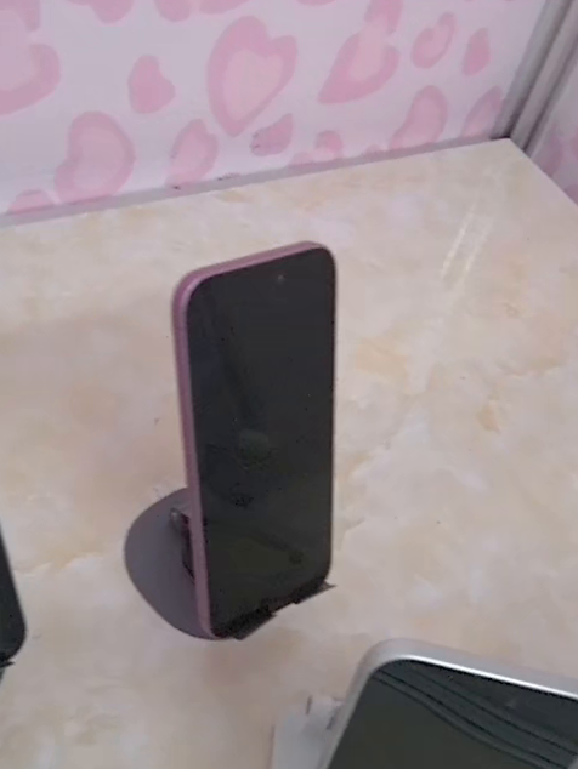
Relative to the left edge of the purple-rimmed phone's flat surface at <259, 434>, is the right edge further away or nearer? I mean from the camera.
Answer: Further away.
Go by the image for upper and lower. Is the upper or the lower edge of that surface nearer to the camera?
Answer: Upper.
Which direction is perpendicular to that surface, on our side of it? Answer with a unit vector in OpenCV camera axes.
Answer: (0.64, 0.28, -0.71)
